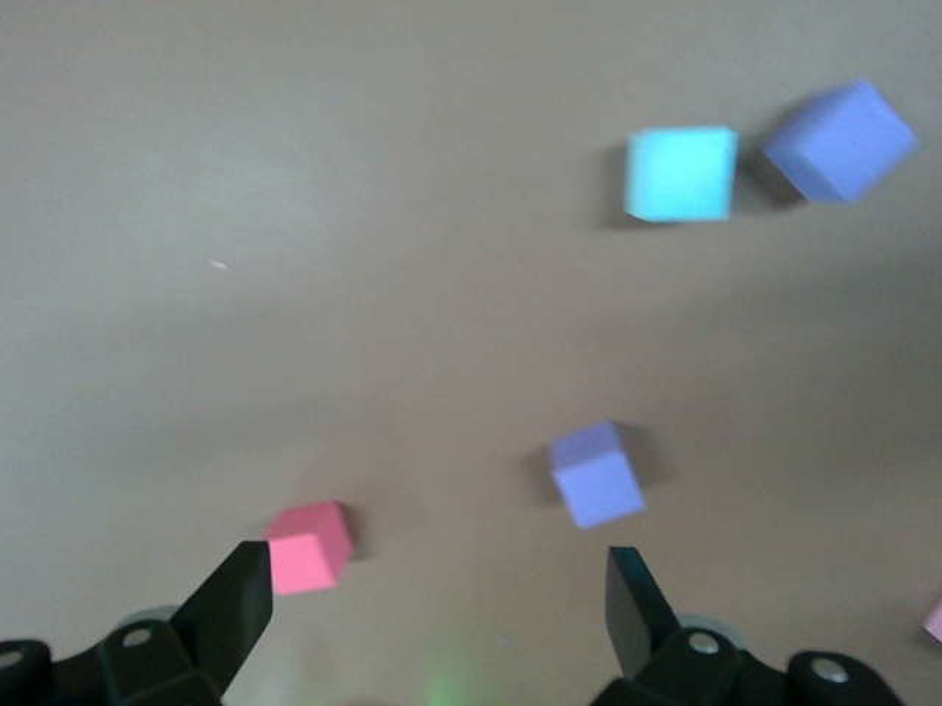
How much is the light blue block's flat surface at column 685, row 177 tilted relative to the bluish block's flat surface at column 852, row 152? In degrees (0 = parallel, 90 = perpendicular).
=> 0 deg
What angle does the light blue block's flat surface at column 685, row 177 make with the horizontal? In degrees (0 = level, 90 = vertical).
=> 0 deg
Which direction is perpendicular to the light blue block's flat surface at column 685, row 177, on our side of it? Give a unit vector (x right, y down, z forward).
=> [-0.08, 0.29, -0.96]
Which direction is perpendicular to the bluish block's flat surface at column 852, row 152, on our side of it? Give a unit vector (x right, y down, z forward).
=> [-0.08, 0.28, -0.96]
